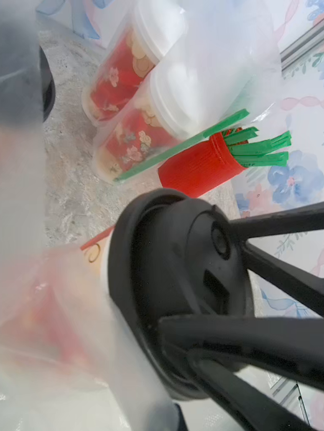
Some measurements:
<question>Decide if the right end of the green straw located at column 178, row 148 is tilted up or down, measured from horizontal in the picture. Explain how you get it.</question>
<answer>Ends: right column 248, row 112; left column 114, row 181
Result: up</answer>
